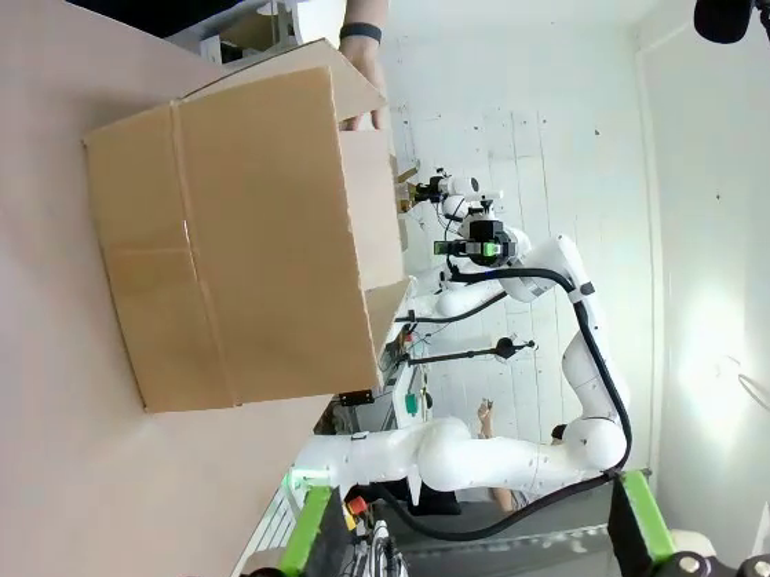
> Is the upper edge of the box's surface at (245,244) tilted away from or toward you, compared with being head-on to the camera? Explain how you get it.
Normal (right, down, forward): x=-0.15, y=0.25, z=-0.96
Result: toward me
